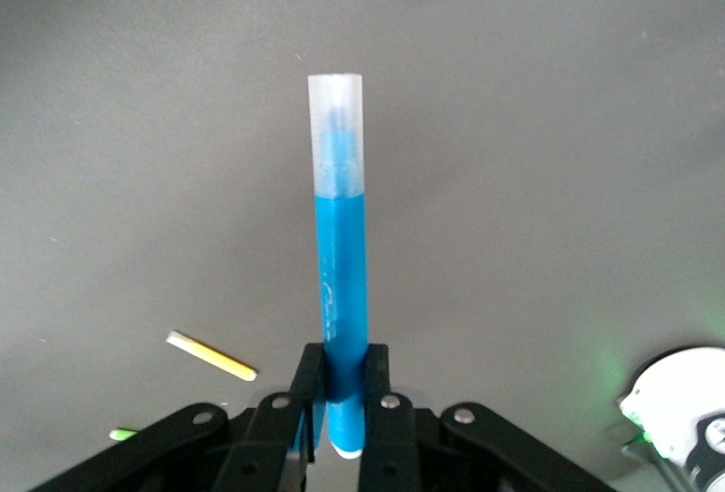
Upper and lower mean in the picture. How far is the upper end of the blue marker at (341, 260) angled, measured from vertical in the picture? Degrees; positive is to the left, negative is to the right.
3
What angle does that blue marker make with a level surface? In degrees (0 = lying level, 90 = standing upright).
16 degrees
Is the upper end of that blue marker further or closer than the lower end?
Closer
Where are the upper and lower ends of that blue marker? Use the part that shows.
(332, 74) and (350, 458)
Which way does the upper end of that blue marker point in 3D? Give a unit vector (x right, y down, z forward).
(-0.03, -0.94, -0.34)
